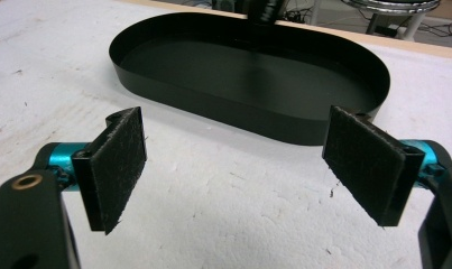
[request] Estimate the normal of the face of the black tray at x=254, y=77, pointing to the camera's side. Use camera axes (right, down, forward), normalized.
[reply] x=-0.01, y=-0.66, z=-0.75
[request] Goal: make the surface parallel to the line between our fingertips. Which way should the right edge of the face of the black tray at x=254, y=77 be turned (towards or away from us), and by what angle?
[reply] turn it 3° away from us
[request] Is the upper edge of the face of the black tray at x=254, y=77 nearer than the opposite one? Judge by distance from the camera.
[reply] no
